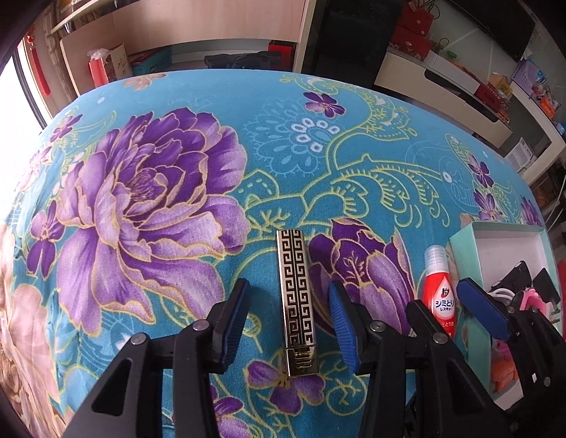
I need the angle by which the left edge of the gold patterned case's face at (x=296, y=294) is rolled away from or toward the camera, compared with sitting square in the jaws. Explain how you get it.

Normal (right, down, forward): x=0.11, y=-0.47, z=-0.88
Line between the fingertips: x=1.00, y=0.01, z=-0.01
Result: 6° toward.

